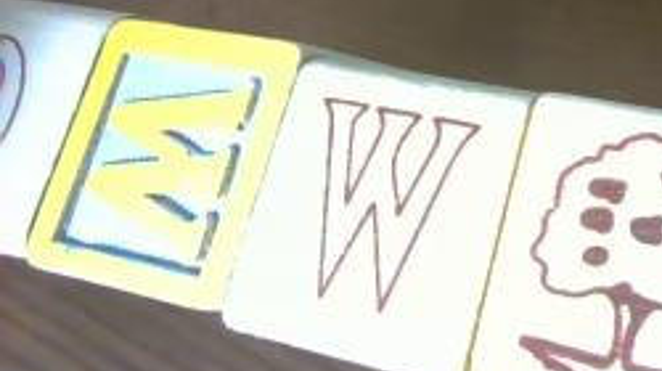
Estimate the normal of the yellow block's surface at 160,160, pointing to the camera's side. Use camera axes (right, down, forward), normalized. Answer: (-0.71, -0.07, -0.70)
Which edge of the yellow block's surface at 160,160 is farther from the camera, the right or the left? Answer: Left.
